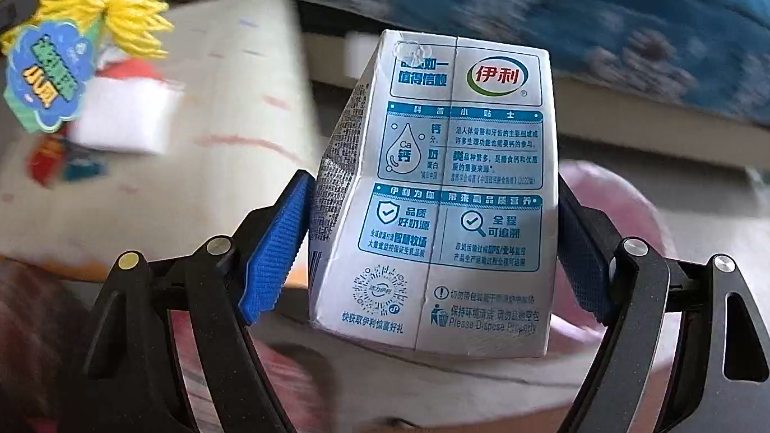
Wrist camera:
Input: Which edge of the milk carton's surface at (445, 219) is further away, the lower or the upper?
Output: Upper
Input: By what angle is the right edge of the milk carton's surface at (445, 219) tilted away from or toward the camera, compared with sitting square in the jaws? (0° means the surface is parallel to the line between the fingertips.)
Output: Toward by 4°
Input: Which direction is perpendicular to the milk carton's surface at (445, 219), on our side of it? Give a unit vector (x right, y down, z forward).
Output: (-0.18, -0.21, -0.96)
